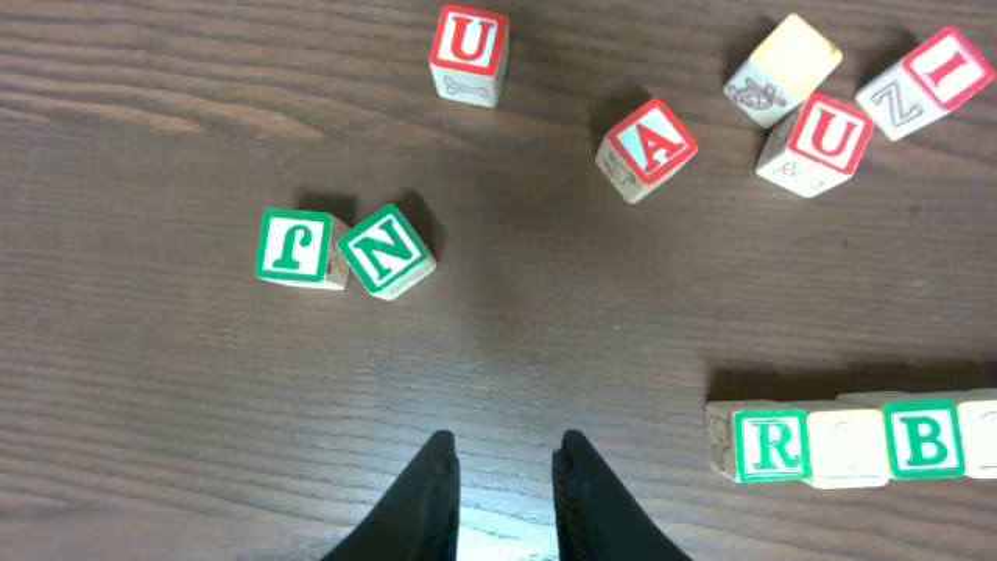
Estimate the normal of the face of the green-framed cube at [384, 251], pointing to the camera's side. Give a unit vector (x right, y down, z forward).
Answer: x=-0.01, y=-0.09, z=-1.00
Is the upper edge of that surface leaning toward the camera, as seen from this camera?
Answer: nope
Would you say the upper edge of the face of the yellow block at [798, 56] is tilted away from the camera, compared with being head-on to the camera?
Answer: yep
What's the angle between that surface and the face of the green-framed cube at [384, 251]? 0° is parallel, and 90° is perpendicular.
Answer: 3 deg
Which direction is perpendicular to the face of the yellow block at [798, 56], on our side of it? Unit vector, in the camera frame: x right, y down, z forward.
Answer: x=-0.06, y=-0.08, z=-0.99
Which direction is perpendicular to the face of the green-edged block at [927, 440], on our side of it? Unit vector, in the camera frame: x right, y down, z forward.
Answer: x=-0.03, y=-0.13, z=-0.99
